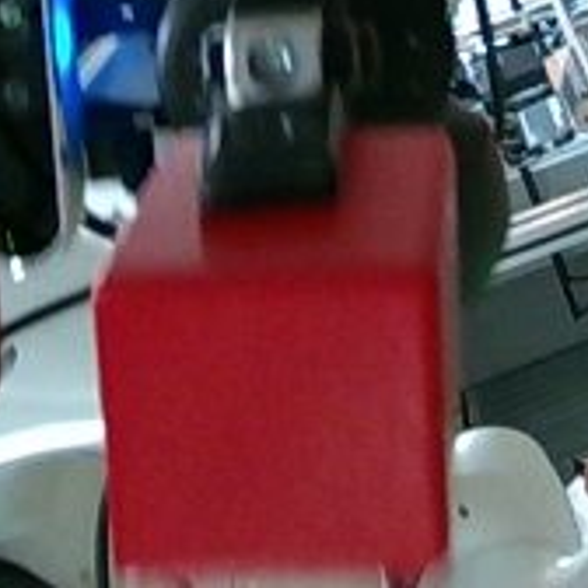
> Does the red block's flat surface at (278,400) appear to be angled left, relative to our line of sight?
yes
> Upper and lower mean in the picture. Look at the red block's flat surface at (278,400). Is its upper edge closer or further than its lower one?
closer
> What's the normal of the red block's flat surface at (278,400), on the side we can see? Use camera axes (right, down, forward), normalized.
(-0.14, 0.45, -0.88)
